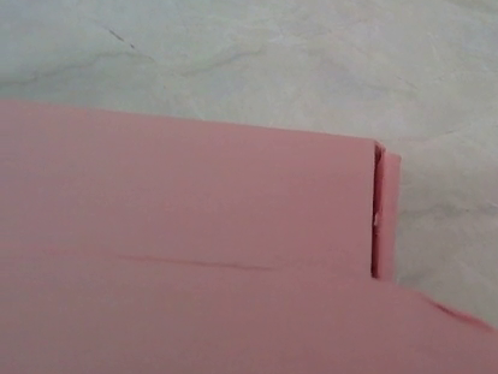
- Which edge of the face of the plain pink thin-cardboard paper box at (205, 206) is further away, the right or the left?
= left
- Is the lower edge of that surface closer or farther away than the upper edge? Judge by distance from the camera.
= closer
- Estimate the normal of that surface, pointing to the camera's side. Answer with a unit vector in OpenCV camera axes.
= x=-0.07, y=-0.58, z=-0.81
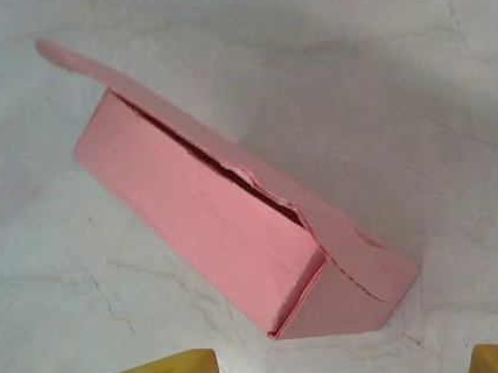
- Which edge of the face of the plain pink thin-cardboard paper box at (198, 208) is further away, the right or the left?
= left
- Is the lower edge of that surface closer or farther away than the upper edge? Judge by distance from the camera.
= closer
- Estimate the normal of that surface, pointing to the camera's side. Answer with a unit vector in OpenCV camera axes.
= x=-0.62, y=-0.17, z=-0.77
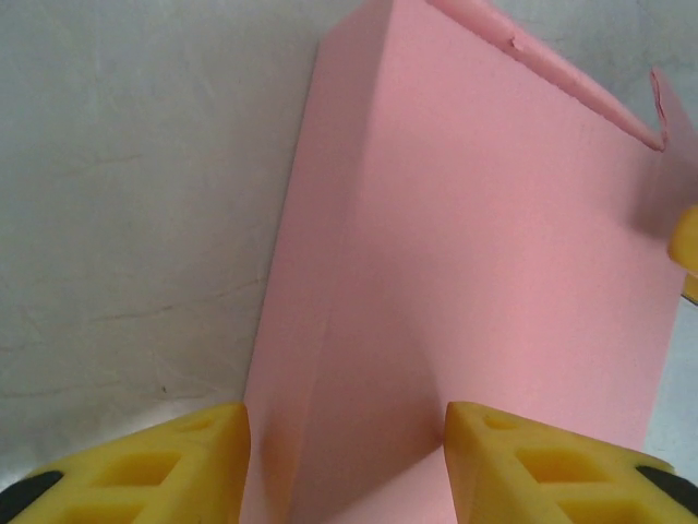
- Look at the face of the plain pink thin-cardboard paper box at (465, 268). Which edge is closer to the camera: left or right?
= left
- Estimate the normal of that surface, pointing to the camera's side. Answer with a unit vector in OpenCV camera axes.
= x=0.52, y=0.10, z=-0.85
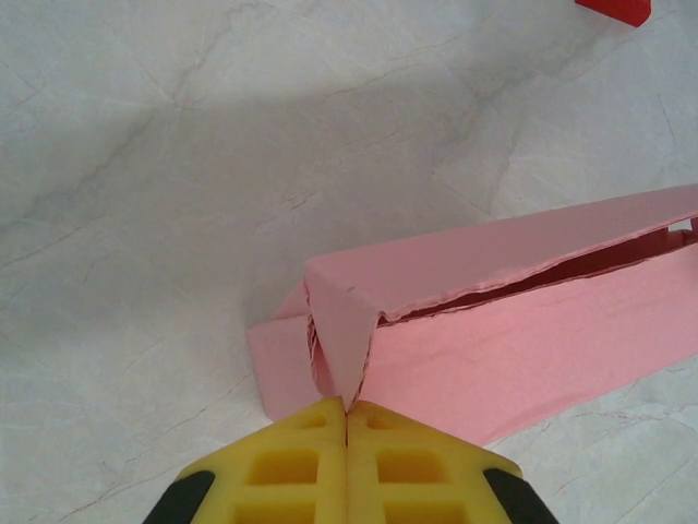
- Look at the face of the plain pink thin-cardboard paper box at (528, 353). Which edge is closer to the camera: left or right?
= left
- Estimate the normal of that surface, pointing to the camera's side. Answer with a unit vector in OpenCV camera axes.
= x=0.38, y=0.26, z=-0.89
